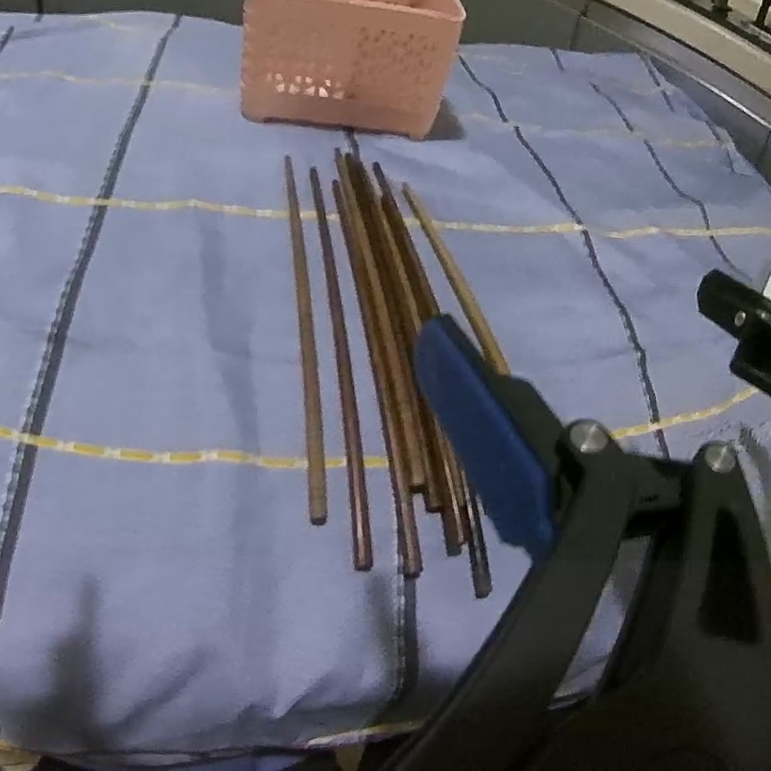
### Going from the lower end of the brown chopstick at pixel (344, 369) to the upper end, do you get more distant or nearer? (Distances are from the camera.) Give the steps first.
Ends: upper (312, 166); lower (363, 571)
Axis, lower to upper (right, down, forward): [-0.17, -0.87, 0.47]
Result: more distant

